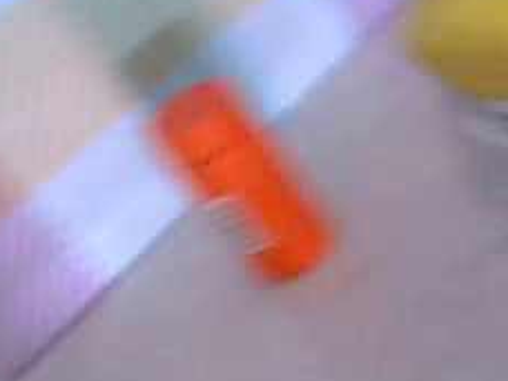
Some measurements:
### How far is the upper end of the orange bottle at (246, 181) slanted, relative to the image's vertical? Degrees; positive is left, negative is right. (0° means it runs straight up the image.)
37

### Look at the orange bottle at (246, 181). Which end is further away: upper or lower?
lower

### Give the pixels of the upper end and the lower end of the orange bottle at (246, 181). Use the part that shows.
(178, 91) and (311, 267)

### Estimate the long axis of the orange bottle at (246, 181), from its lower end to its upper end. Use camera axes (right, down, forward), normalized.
x=-0.52, y=-0.72, z=-0.46

